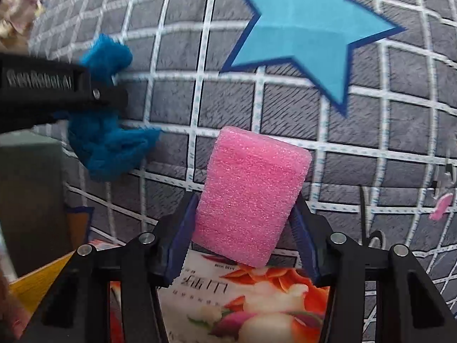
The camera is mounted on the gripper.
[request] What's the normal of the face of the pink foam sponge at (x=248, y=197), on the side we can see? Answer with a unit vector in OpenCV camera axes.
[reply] (-0.26, 0.18, -0.95)
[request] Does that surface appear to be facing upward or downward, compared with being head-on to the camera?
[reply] down
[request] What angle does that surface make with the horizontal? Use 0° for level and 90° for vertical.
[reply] 1°
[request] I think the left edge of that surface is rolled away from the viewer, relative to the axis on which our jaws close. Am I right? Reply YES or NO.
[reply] YES
